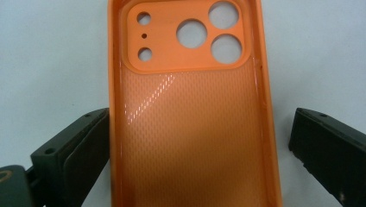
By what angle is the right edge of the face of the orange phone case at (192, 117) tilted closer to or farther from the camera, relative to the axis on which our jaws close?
0°
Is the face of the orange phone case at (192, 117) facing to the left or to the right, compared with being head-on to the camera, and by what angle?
to the right by 3°
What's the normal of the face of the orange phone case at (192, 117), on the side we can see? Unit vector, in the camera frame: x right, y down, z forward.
x=0.00, y=-0.08, z=-1.00
